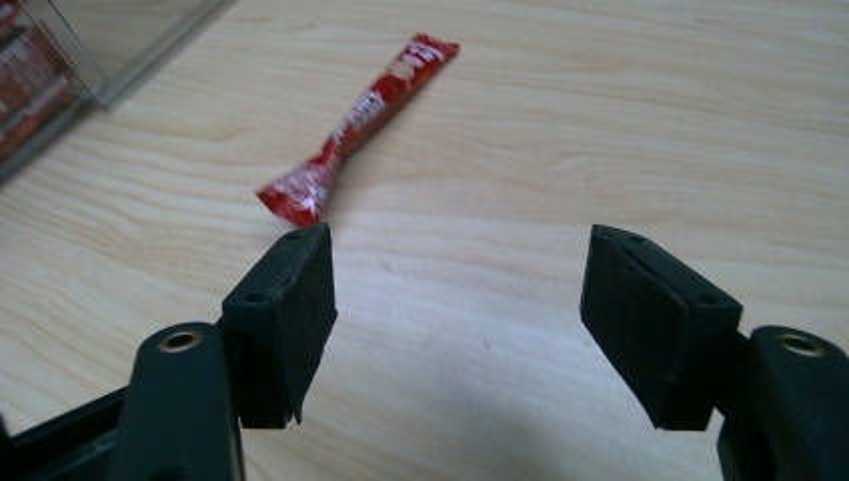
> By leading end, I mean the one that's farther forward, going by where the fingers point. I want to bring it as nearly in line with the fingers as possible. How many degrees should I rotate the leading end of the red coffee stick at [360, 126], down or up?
turn it down by 33 degrees
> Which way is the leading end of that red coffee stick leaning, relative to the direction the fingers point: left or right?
right
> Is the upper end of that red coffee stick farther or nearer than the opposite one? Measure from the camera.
farther
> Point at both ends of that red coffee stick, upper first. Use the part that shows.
[444, 30] and [280, 217]
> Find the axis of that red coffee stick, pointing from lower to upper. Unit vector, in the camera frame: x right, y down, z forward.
(0.40, -0.71, 0.58)
